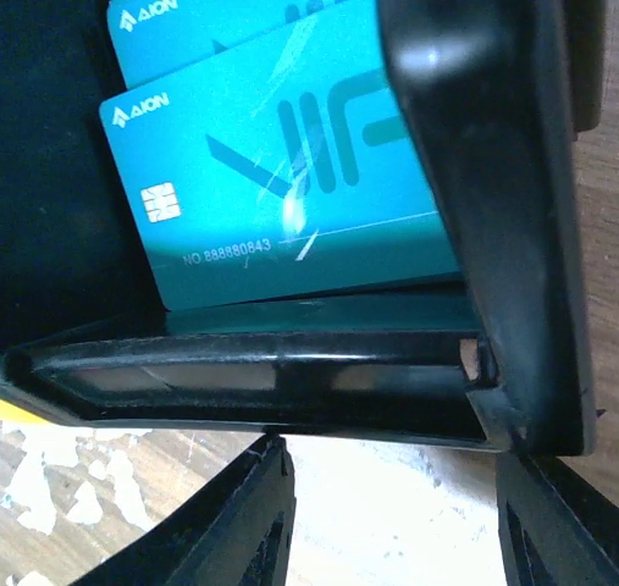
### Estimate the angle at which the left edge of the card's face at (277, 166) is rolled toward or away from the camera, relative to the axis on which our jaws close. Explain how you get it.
Normal (right, down, forward): [-0.46, 0.21, -0.86]
Line between the fingertips: [0.98, -0.01, -0.18]
Result: Away by 18 degrees.

